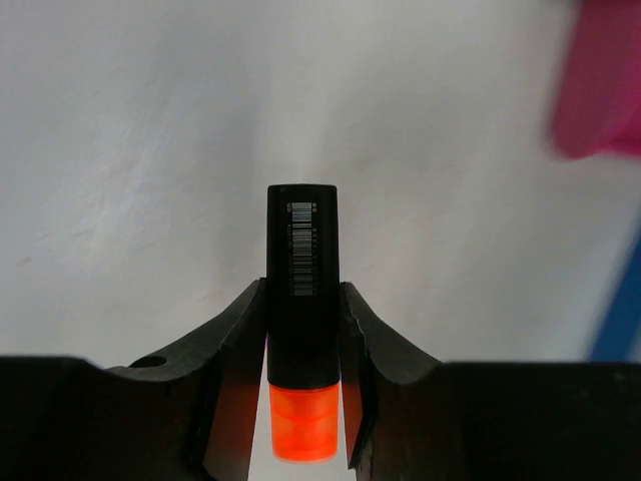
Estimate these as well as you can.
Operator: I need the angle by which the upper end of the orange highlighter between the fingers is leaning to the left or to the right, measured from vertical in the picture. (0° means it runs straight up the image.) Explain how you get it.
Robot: Ends: upper column 303, row 184; lower column 305, row 462
Result: 0 deg
